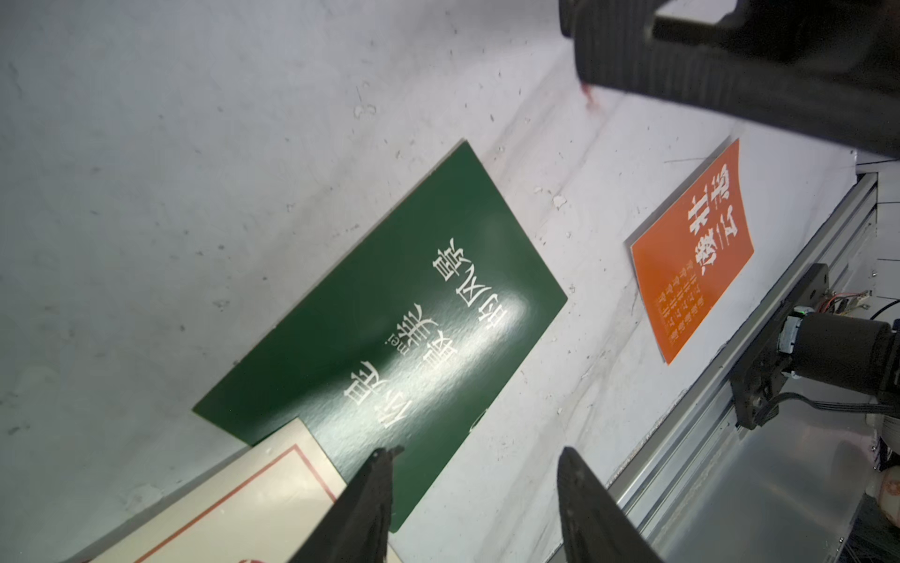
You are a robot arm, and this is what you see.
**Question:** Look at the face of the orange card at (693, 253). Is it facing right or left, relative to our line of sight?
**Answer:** right

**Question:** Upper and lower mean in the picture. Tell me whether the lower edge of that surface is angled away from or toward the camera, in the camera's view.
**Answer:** away from the camera

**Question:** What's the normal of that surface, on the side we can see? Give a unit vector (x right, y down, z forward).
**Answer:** [0.43, 0.13, -0.89]

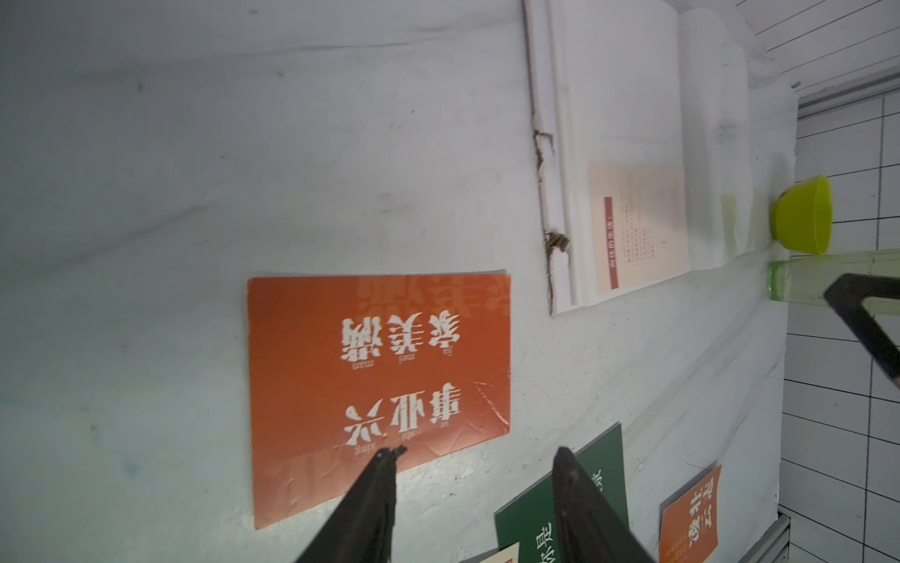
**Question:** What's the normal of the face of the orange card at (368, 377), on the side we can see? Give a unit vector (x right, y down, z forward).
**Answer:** [0.50, 0.02, -0.86]

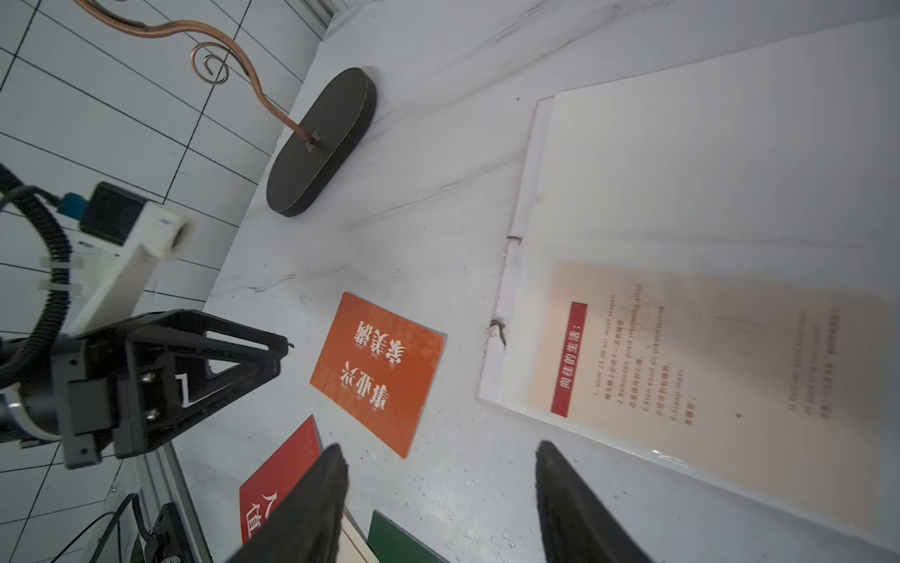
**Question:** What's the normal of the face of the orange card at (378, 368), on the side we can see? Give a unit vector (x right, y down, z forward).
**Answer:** [-0.50, -0.25, -0.83]

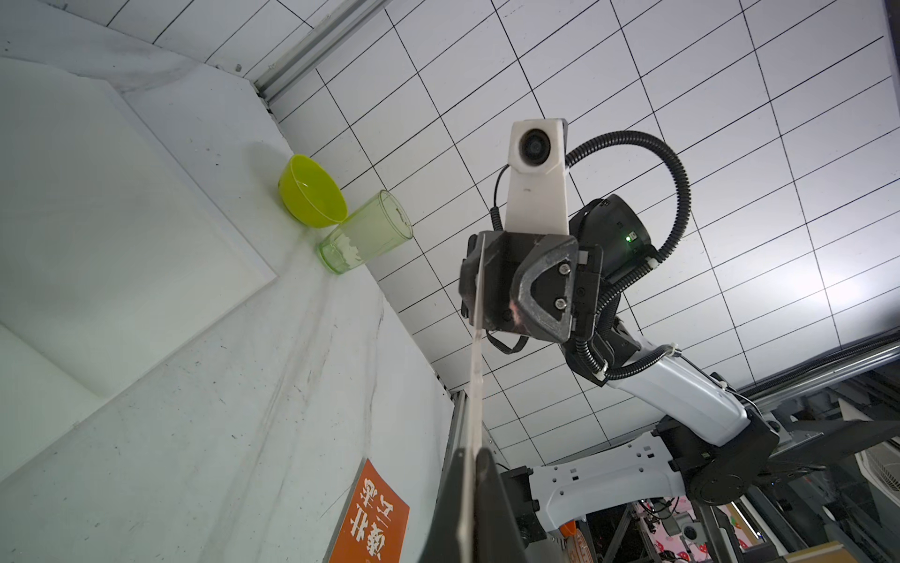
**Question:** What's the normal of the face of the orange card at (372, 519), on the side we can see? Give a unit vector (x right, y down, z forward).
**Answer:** [0.86, -0.44, -0.25]

